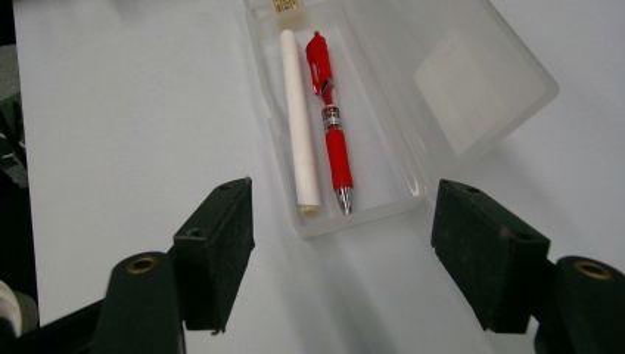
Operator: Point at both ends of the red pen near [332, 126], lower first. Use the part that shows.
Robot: [348, 213] and [314, 32]
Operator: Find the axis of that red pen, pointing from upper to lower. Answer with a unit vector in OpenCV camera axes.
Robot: (0.13, 0.88, -0.46)
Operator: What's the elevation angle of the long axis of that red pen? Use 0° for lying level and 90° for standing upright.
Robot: 0°.
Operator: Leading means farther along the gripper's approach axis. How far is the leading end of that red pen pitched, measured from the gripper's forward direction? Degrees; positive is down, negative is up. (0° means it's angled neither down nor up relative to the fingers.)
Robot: -45
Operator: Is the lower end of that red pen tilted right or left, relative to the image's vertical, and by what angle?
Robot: 11° right.
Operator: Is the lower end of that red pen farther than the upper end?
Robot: No.
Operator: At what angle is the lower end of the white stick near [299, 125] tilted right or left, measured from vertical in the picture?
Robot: 7° right.
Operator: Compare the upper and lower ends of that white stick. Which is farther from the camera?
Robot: The upper end.
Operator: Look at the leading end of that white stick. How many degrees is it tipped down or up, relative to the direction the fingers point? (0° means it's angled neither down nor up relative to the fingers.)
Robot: 45° up.
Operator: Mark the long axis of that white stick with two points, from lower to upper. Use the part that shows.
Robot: [310, 214] and [287, 29]
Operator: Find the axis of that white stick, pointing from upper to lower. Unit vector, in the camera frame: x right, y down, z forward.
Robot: (0.12, 0.88, -0.45)
